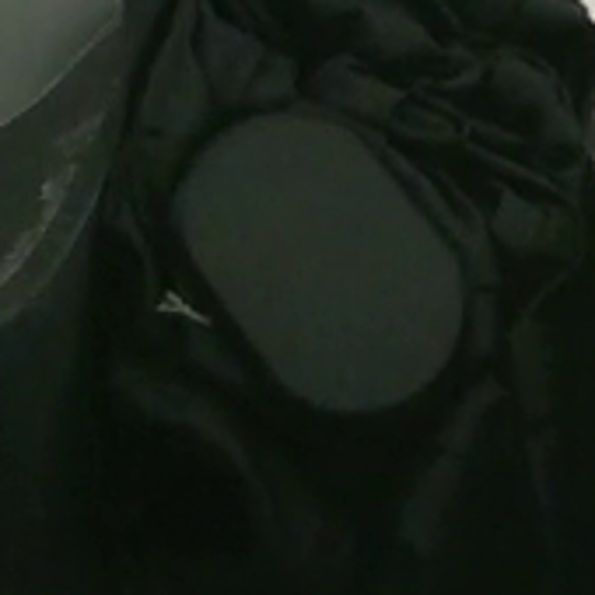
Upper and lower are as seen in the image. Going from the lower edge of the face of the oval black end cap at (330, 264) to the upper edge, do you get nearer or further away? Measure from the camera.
Further away.
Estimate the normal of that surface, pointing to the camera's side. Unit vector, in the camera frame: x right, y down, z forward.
(0.08, -0.42, -0.91)
